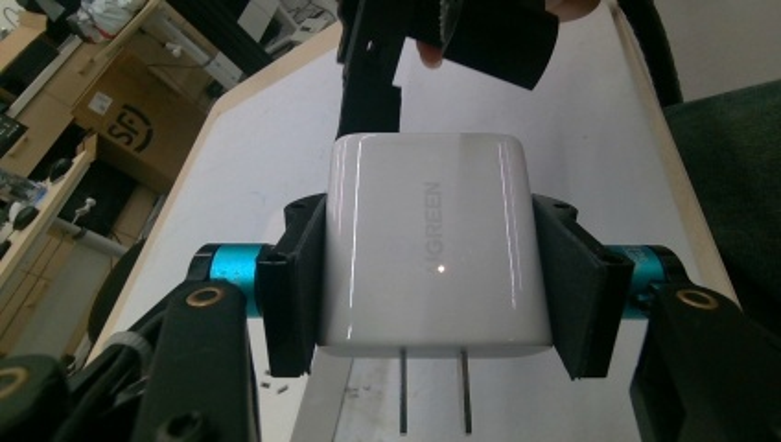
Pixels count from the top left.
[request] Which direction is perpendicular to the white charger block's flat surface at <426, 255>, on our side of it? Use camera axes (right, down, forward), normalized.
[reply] x=-0.06, y=-0.30, z=-0.95
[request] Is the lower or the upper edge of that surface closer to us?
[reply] lower
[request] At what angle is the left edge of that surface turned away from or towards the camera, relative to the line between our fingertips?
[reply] 3° away
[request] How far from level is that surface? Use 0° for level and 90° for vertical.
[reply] 35°
